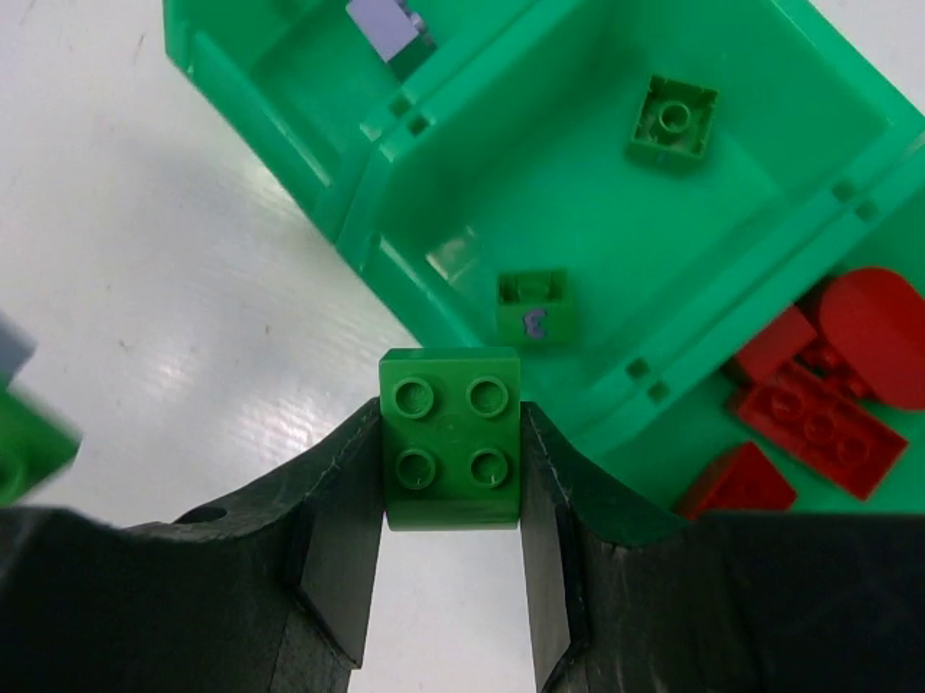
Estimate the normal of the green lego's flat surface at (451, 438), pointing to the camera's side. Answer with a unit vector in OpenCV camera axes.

(-0.04, 0.05, -1.00)

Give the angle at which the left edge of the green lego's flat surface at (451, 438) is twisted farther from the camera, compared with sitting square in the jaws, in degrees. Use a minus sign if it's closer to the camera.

1

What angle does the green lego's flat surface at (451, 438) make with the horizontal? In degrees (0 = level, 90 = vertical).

5 deg

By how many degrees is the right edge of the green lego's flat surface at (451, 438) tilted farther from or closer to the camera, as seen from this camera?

closer to the camera by 4 deg

